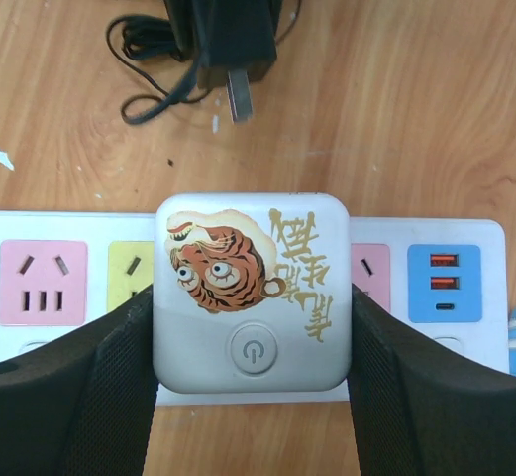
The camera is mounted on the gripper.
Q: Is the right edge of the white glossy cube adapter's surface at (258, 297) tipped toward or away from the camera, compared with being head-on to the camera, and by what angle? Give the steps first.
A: Normal (right, down, forward): x=0.06, y=-0.10, z=-0.99
Result: Away by 3 degrees
